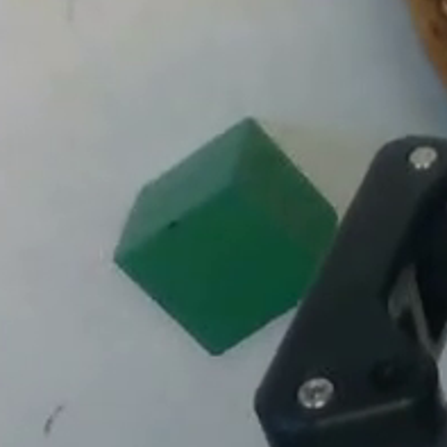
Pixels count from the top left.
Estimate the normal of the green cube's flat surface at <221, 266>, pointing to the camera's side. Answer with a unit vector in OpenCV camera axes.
x=-0.11, y=0.49, z=-0.86
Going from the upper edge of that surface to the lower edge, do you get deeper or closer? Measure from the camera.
Deeper.
